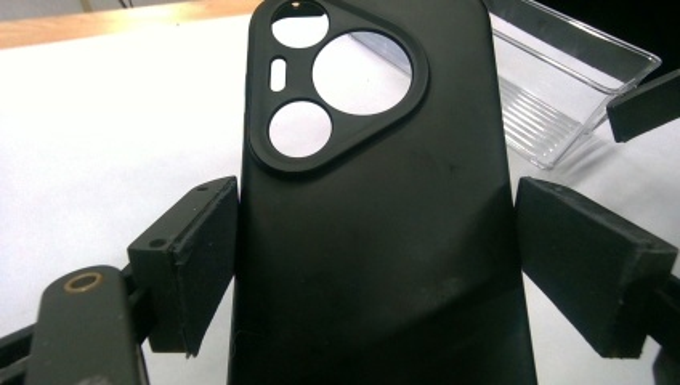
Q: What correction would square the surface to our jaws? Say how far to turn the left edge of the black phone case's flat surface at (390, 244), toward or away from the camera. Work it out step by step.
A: Normal (right, down, forward): x=-0.01, y=-0.26, z=-0.97
Line between the fingertips: x=1.00, y=0.00, z=0.00
Result: turn it 1 degree toward the camera
